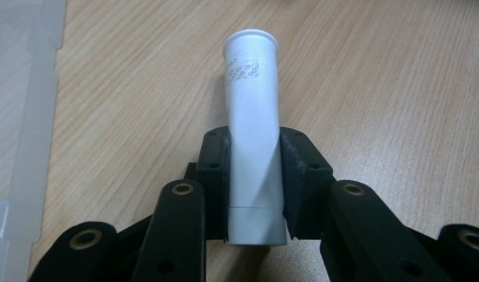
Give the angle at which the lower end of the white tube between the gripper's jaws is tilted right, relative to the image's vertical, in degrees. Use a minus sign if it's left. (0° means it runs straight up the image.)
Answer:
2
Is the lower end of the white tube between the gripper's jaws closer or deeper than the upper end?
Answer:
closer
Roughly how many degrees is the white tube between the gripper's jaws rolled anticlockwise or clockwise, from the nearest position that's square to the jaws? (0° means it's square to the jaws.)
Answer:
0 deg
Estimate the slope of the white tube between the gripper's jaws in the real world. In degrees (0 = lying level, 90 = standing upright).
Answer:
11 deg
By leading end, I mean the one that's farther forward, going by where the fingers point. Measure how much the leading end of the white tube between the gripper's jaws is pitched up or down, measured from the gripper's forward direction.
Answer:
up by 58 deg
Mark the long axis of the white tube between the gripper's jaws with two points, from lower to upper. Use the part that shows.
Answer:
<256, 244> and <251, 29>
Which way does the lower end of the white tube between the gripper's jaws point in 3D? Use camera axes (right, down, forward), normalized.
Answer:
x=0.01, y=0.97, z=-0.26
